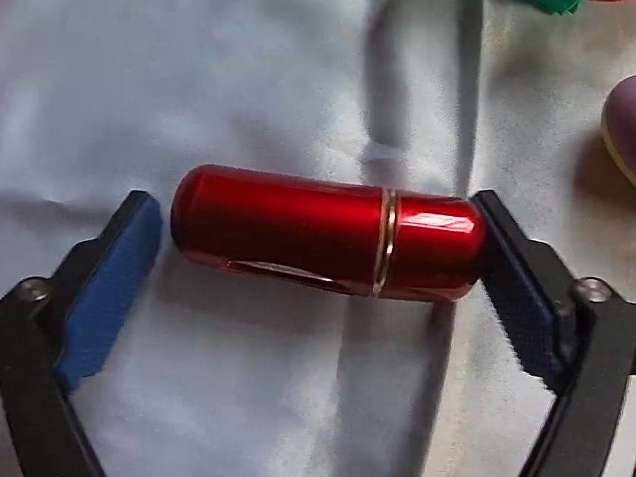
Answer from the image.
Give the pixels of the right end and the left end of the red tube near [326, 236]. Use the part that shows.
[482, 253] and [172, 206]
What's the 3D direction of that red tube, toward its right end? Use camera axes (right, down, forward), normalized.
x=0.99, y=0.16, z=-0.03
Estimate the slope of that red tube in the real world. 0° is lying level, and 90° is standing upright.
1 degree.
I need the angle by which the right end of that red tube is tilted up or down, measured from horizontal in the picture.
Down by 9 degrees.
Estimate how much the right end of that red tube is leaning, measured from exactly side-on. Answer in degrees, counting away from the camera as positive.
-1
